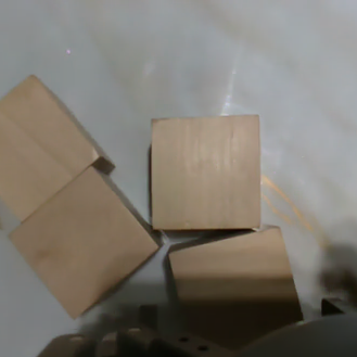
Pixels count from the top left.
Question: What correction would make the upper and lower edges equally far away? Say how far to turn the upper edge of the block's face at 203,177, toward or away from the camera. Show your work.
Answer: Normal (right, down, forward): (-0.02, -0.11, -0.99)
Result: Turn it toward the camera by 7 degrees.

